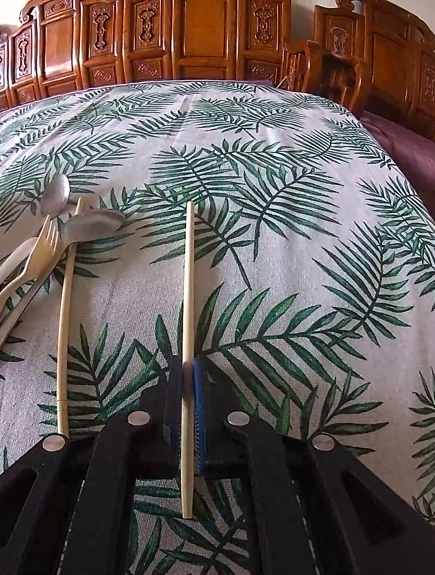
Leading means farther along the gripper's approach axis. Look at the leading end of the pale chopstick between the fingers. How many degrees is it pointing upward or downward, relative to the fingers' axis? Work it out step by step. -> Ends: upper (189,201); lower (186,519)
Axis, lower to upper (right, down, forward): [-0.05, -0.84, 0.53]
Fingers: [-0.11, -0.22, 0.97]
Result: Upward by 45 deg
